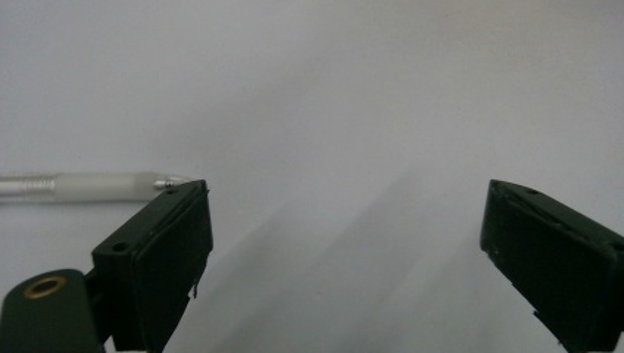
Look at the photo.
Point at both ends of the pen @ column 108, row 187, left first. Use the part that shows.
column 0, row 190 and column 190, row 184

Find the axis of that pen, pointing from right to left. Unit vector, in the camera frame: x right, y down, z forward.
(-1.00, 0.03, -0.04)

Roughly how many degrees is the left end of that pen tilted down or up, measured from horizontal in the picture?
Down by 2 degrees.

